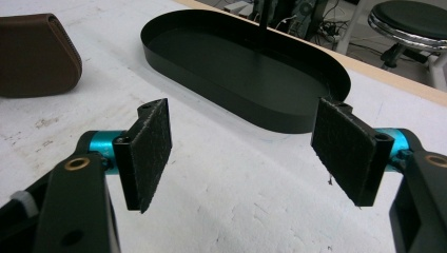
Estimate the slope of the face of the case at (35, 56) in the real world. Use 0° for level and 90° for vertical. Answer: 82 degrees
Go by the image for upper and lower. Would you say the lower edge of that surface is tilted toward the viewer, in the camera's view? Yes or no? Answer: No
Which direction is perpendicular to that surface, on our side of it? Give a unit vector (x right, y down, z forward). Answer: (0.29, 0.62, -0.73)
